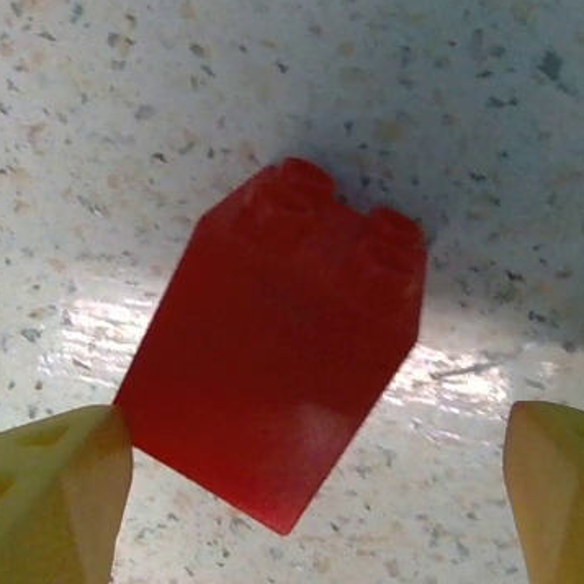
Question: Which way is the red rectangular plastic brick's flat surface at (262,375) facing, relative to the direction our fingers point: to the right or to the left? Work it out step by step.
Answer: Normal (right, down, forward): [-0.22, 0.41, -0.88]
Fingers: [0.02, -0.57, 0.82]
Result: Left.

